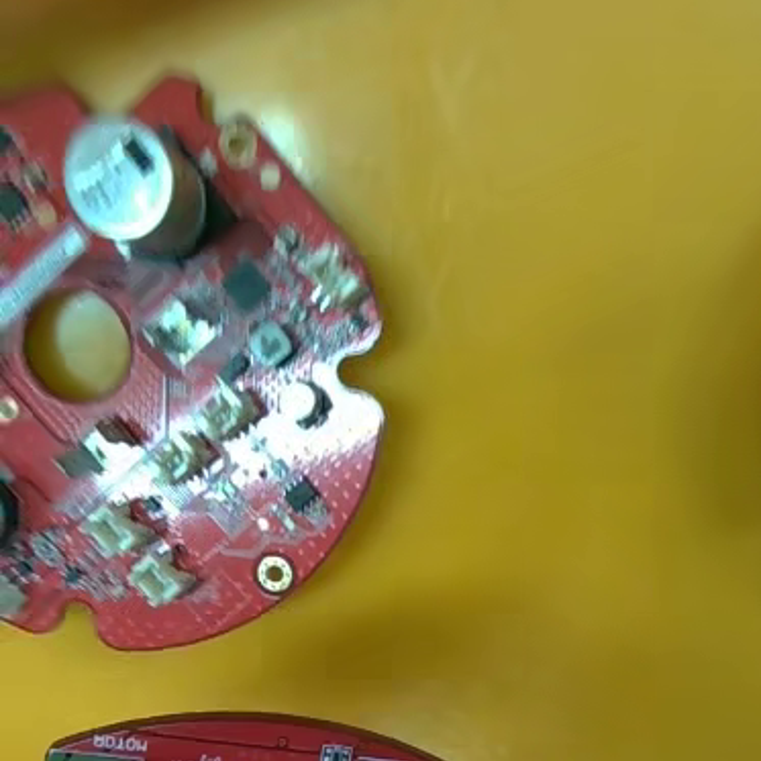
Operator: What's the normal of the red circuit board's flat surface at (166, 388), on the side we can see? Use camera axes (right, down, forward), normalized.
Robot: [-0.14, -0.03, -0.99]
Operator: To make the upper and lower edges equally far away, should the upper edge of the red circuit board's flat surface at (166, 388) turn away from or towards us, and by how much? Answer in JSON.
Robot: {"turn": "towards", "degrees": 1}
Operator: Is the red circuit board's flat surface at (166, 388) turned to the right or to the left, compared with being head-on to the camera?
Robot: left
